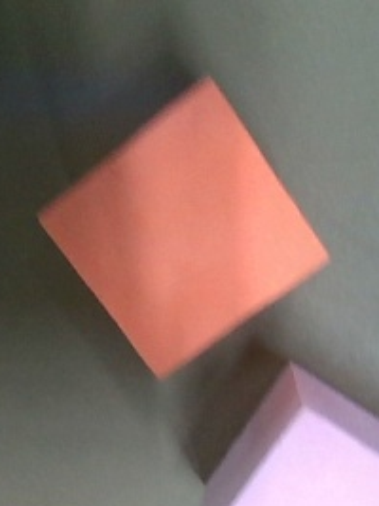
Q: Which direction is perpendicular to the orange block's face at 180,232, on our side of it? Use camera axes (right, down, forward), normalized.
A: x=-0.05, y=0.07, z=-1.00
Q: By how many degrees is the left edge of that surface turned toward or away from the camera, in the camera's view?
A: 3 degrees away from the camera
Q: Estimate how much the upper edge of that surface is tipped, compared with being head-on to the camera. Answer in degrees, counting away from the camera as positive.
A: -2
